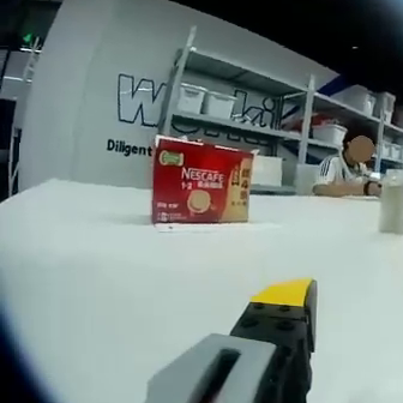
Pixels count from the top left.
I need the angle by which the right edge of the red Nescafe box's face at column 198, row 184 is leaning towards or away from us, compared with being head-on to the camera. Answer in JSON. {"direction": "away", "degrees": 17}
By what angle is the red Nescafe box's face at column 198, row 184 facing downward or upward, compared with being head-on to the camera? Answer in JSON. {"direction": "down", "degrees": 8}
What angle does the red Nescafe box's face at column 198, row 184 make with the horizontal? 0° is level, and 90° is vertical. 89°
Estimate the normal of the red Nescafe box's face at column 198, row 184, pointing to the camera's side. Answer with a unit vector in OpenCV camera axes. x=0.31, y=0.18, z=-0.94
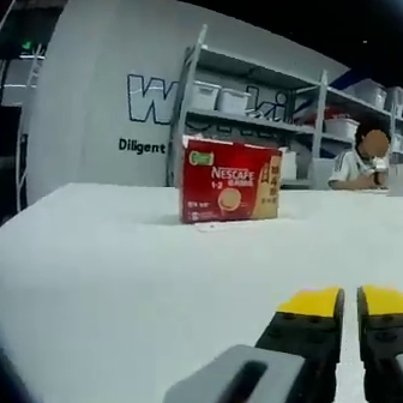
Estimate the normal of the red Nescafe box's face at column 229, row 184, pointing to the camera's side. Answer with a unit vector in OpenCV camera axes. x=0.27, y=0.19, z=-0.94
